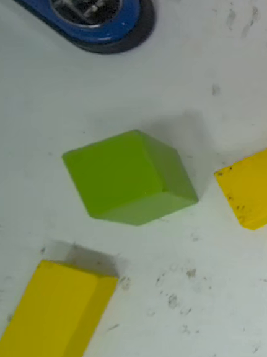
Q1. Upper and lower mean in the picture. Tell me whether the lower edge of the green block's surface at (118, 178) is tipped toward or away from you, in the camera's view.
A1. Toward

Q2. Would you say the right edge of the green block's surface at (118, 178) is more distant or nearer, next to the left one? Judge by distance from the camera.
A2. Nearer

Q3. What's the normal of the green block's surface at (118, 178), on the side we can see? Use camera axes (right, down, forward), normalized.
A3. x=-0.48, y=-0.18, z=-0.86

